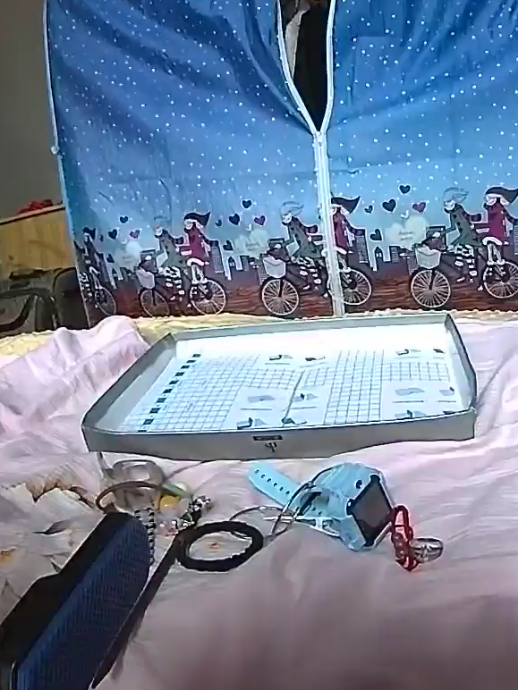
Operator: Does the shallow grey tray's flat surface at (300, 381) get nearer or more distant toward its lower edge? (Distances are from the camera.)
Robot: nearer
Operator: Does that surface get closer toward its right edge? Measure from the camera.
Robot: yes
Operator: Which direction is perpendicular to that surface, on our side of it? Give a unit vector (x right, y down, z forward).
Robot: [-0.15, -0.92, -0.37]
